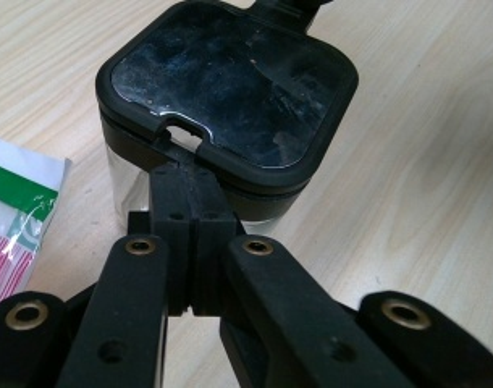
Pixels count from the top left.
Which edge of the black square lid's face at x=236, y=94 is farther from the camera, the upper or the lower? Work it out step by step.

Normal (right, down, forward): (0.24, -0.50, -0.83)
Result: upper

